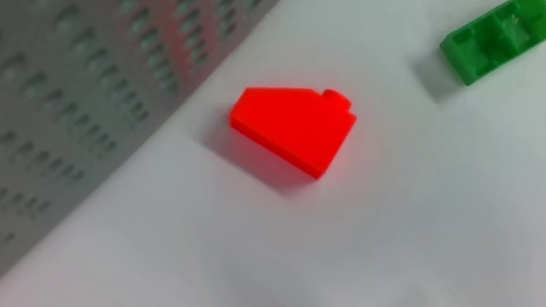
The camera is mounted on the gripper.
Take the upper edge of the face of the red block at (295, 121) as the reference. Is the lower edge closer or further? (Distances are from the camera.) closer
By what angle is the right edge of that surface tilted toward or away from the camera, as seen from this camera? away by 5°
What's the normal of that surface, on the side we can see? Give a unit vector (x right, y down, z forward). [0.06, -0.12, -0.99]
